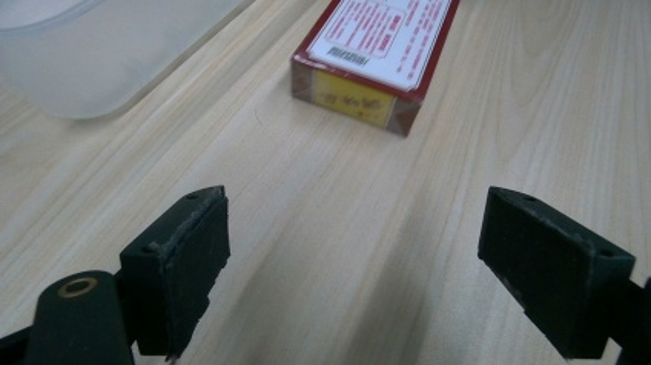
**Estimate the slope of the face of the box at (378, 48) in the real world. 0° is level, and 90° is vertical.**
3 degrees

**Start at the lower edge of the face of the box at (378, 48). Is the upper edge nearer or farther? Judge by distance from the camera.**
farther

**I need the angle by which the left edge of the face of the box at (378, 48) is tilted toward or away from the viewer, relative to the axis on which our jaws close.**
toward by 3 degrees

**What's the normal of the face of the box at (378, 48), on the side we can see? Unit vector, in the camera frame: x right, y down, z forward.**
x=0.06, y=-0.43, z=-0.90

